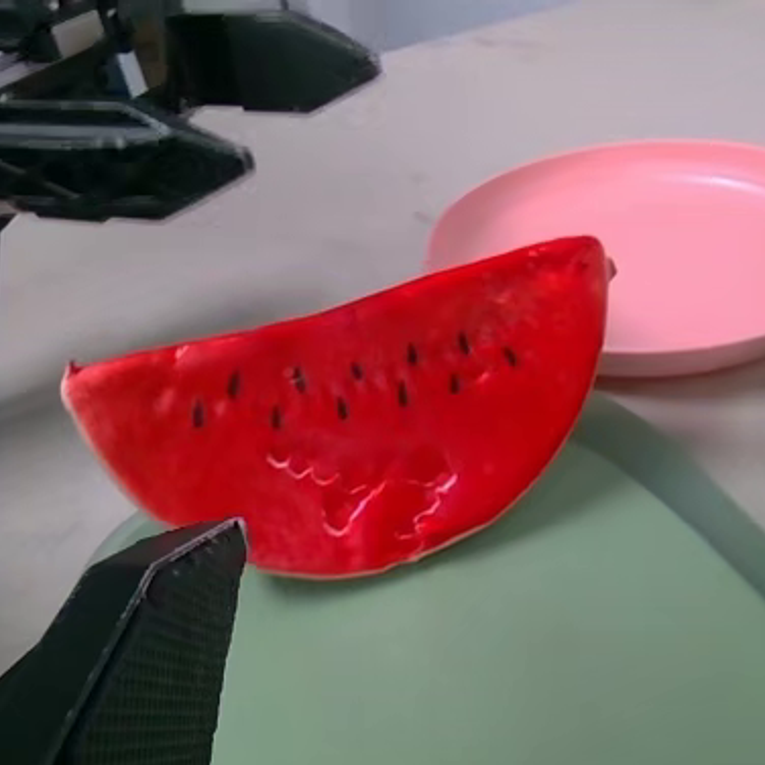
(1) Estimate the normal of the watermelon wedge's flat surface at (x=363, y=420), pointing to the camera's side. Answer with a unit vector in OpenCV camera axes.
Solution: [0.14, 0.13, -0.98]
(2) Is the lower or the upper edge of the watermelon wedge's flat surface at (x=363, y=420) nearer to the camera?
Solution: the upper edge
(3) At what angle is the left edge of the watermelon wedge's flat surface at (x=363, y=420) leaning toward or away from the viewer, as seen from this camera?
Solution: toward the viewer by 7 deg
